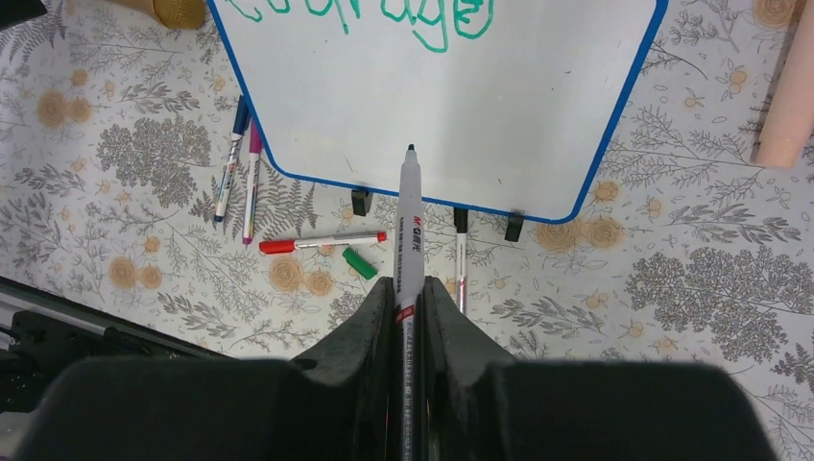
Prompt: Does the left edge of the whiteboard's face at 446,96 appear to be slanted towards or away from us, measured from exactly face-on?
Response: Away.

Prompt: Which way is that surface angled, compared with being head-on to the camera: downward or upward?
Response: Down.

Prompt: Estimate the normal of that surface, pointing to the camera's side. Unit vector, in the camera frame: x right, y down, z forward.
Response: (-0.27, 0.76, -0.59)

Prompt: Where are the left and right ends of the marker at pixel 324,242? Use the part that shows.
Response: 259,248 and 386,236

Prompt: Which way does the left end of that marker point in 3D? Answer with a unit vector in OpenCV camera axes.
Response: (-0.98, 0.10, 0.18)

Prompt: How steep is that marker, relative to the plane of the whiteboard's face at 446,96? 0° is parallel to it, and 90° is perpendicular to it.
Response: 13 degrees.

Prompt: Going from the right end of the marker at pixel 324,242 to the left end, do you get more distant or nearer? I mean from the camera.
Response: More distant.

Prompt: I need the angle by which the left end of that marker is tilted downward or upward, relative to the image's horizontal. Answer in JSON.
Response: {"direction": "down", "degrees": 6}

